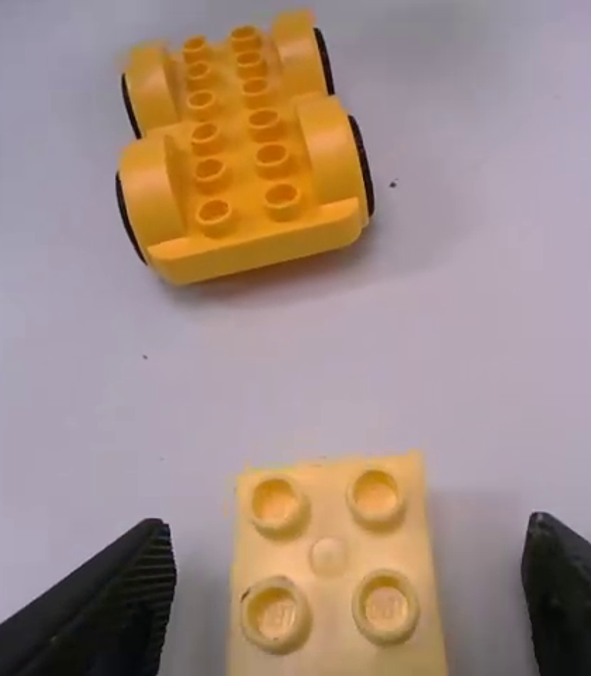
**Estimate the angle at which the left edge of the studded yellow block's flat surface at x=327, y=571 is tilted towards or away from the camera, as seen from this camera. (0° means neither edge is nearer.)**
Away by 3 degrees.

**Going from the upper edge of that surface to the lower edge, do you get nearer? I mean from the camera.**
Yep.

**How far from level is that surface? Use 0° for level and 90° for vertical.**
6 degrees.

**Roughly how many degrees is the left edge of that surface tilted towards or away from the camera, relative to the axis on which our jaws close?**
0 degrees.

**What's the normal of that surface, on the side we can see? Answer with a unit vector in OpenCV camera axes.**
x=-0.09, y=-0.52, z=-0.85

